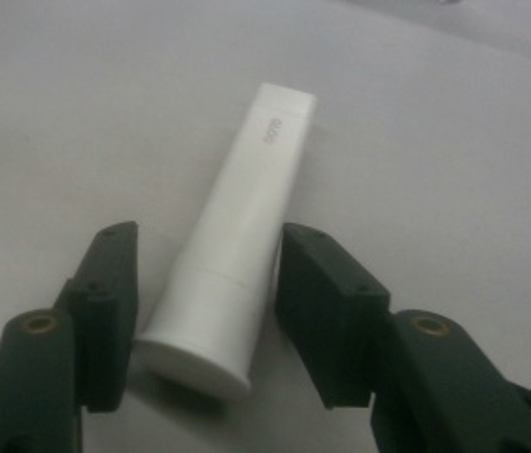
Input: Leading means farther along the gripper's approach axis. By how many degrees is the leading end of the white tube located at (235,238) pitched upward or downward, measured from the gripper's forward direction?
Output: upward by 38°
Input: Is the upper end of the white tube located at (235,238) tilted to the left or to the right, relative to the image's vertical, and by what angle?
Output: to the right by 19°
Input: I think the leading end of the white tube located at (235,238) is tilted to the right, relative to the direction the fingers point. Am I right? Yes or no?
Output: yes
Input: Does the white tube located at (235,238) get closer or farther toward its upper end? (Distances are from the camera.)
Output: farther
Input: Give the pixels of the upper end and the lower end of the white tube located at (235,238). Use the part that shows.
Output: (287,88) and (184,385)
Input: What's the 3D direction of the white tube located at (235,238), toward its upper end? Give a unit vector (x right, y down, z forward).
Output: x=0.23, y=-0.77, z=0.60
